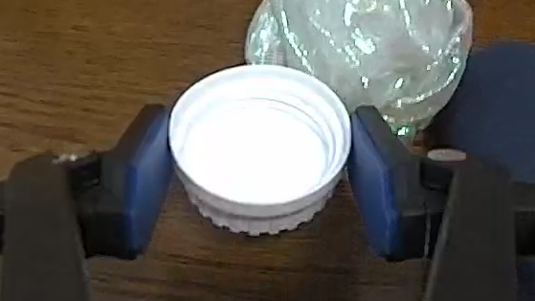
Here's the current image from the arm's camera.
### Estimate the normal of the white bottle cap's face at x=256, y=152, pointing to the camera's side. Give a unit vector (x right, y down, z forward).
[0.10, -0.57, -0.82]

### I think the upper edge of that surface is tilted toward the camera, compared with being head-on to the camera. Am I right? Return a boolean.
False

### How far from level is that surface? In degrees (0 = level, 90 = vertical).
9°.

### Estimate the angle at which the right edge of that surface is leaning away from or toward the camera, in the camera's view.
Away from the camera by 6°.

